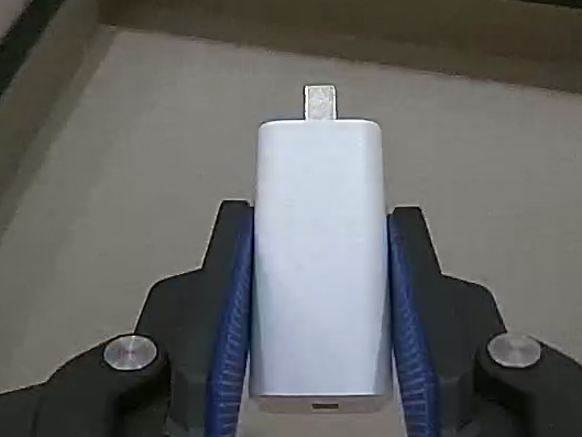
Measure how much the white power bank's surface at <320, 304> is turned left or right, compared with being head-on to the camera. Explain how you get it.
Normal (right, down, forward): [-0.13, -0.22, -0.97]
Result: 5° left

